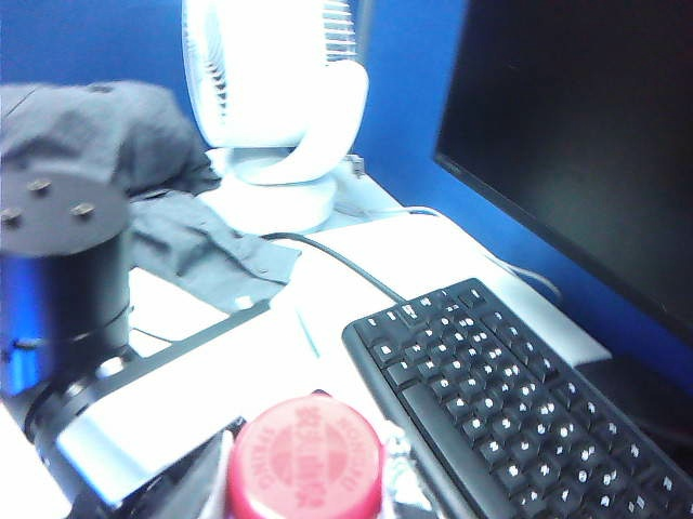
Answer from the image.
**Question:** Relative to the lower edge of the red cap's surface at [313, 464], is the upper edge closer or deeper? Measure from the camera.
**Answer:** Deeper

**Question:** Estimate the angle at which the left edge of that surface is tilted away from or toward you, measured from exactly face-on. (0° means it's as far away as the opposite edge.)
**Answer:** Toward by 1°

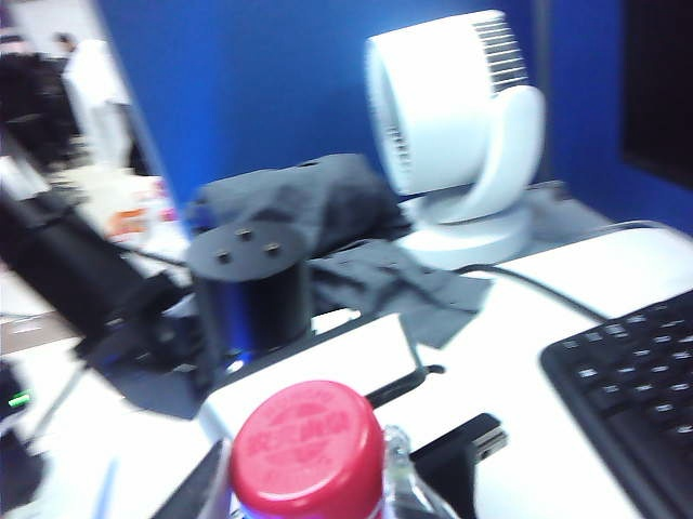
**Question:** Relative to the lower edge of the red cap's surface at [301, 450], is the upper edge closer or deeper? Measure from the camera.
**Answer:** Deeper

